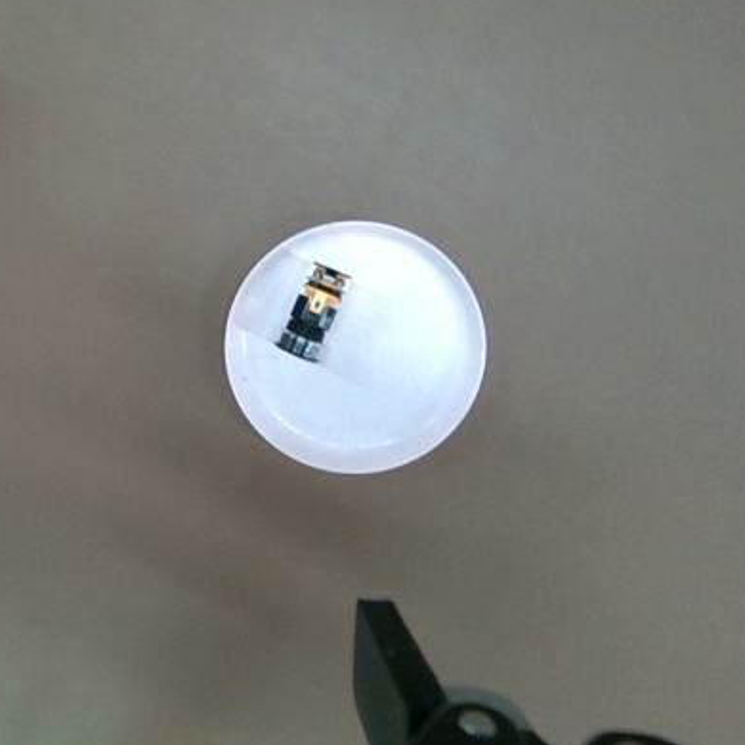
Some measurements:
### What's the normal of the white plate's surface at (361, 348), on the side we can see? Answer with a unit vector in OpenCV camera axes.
[0.02, 0.24, -0.97]

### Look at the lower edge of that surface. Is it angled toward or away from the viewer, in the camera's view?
Away from the viewer.

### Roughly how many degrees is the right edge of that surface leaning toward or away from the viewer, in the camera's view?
Away from the viewer by 1°.

